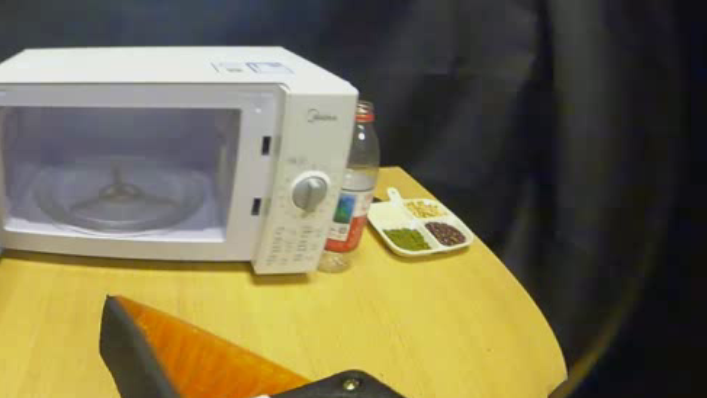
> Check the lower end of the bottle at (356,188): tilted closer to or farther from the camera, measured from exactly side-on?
farther
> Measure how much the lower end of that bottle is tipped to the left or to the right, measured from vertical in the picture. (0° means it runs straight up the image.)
12 deg left
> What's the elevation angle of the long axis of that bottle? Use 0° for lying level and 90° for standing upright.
82 deg
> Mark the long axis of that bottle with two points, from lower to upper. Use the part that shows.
(332,274) and (370,99)
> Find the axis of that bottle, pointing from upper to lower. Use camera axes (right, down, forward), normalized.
(-0.19, 0.93, 0.32)
